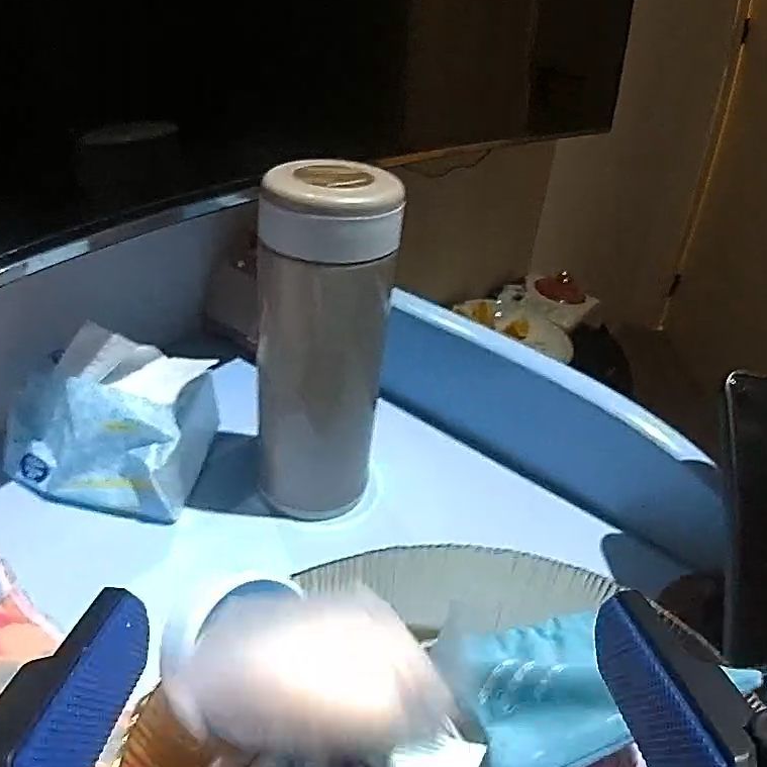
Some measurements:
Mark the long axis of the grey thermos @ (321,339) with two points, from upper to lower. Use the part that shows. (335,160) and (310,520)
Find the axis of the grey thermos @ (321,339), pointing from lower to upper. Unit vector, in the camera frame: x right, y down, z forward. [0.12, -0.80, -0.59]
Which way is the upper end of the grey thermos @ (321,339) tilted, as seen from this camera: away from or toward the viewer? Toward the viewer.
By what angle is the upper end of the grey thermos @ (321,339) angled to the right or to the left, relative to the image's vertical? 4 degrees to the right.
